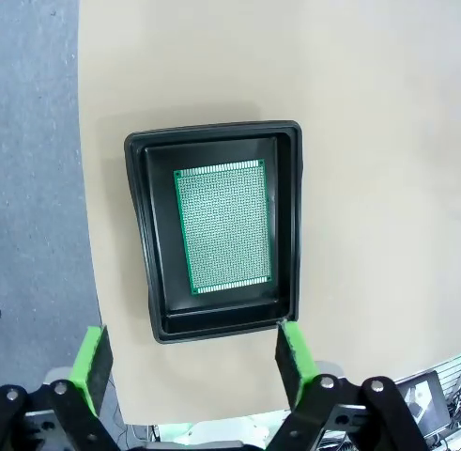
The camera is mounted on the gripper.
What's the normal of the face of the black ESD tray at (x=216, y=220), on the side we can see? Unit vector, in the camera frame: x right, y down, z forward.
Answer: (0.19, 0.30, -0.93)
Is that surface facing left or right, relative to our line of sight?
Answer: Right
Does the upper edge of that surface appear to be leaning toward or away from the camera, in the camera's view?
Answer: Toward
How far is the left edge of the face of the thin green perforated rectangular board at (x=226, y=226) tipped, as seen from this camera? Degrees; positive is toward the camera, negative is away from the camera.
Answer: 11
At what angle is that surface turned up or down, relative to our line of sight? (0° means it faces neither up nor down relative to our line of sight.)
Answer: Down by 18 degrees
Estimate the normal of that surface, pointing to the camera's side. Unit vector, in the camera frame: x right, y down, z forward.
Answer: (0.20, 0.30, -0.93)
